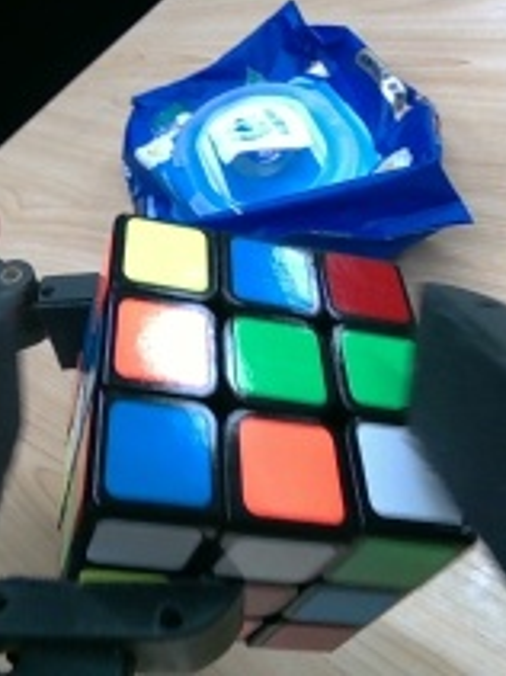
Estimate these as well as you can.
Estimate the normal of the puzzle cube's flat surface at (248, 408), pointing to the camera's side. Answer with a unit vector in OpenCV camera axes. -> (0.29, -0.57, -0.77)
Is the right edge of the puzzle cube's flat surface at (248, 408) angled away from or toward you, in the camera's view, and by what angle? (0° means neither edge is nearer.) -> away from me by 19°
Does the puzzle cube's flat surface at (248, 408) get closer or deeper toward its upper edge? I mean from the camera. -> deeper
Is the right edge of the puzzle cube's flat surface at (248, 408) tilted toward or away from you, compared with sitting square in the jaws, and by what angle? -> away from me by 10°
